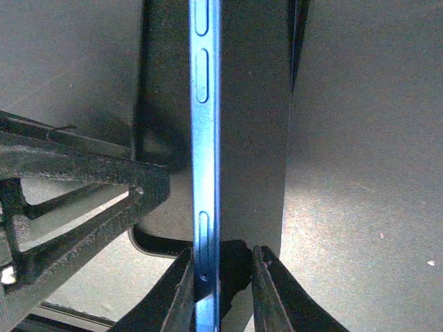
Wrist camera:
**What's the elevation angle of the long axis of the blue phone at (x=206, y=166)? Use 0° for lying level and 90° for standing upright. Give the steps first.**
Ends: lower (x=208, y=331); upper (x=204, y=0)
Axis, upper to lower (right, down, forward): x=0.00, y=0.99, z=0.15
Up: x=-0.14, y=0.22, z=-0.97
Result: 4 deg

